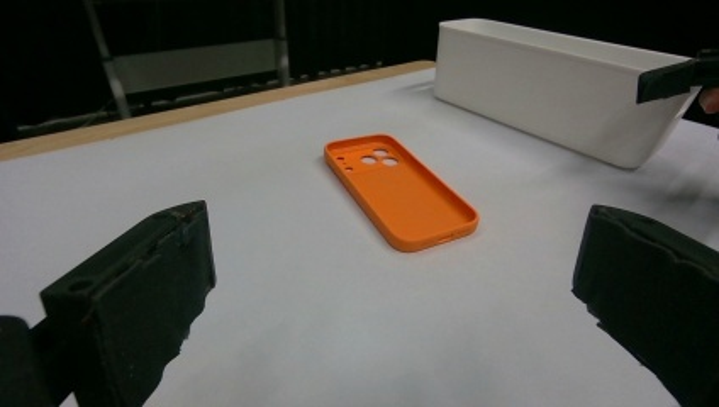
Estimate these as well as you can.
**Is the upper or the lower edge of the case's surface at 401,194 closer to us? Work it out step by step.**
Normal (right, down, forward): (0.07, -0.80, -0.59)
Result: the lower edge

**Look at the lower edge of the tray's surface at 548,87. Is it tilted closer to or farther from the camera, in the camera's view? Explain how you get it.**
Normal (right, down, forward): (-0.75, 0.39, -0.54)
Result: farther from the camera

